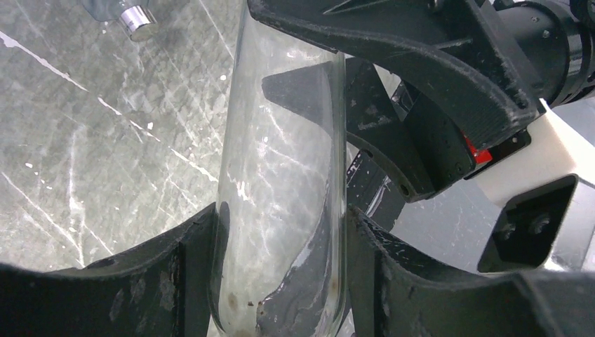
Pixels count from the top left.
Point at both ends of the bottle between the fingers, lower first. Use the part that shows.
(x=280, y=336) and (x=289, y=5)

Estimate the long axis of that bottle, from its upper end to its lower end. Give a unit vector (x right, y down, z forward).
(-0.02, 0.97, -0.22)

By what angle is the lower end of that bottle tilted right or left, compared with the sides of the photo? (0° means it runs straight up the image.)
Left by 1°.

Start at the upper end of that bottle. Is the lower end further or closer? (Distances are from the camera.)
Closer.

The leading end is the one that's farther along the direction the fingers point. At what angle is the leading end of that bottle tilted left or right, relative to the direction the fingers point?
0°.

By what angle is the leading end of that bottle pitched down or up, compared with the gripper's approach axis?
Up by 27°.

